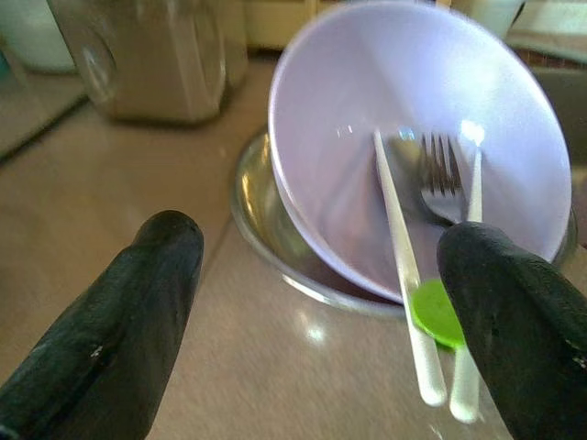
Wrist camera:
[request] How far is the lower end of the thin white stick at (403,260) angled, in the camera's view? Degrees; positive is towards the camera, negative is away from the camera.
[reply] 45
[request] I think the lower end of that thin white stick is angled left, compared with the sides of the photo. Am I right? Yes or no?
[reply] no
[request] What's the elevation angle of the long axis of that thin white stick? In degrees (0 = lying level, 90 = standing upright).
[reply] 3 deg
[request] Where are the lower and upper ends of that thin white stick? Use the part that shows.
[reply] (433,406) and (376,130)
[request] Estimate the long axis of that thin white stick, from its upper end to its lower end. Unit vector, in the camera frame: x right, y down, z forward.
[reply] [-0.05, 0.69, -0.73]
